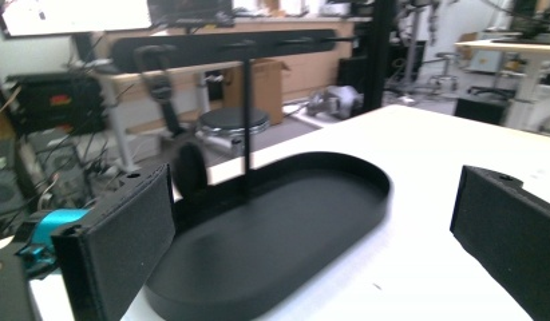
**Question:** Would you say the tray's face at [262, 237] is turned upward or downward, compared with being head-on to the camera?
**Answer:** Up.

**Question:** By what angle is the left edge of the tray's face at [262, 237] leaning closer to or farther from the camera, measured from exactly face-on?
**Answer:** Farther by 4°.

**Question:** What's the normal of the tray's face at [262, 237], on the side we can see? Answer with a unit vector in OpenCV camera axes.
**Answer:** x=-0.02, y=-0.89, z=-0.45

